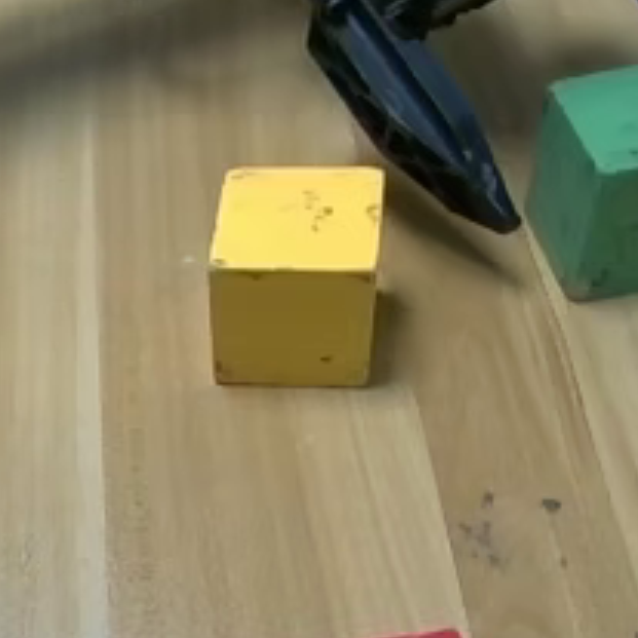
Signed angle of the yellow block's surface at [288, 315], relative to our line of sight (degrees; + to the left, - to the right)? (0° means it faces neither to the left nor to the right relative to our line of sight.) 4
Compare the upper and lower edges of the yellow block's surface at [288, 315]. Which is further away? Lower
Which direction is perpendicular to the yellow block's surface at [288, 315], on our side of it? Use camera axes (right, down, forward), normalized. x=-0.04, y=0.63, z=-0.77
